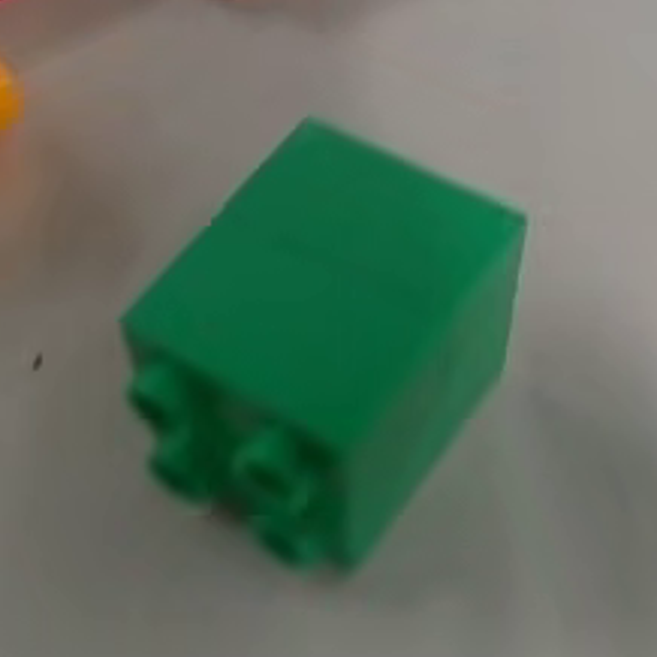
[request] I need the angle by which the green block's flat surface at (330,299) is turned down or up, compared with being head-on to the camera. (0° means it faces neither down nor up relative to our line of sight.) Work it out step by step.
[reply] Normal (right, down, forward): x=-0.02, y=-0.57, z=-0.82
Result: up by 36 degrees
